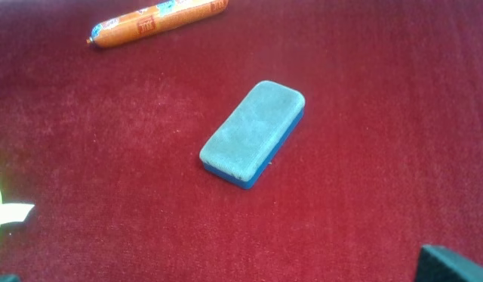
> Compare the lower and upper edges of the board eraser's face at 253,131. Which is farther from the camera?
The upper edge
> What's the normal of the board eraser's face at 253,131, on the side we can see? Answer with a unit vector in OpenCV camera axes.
[-0.07, -0.63, -0.77]
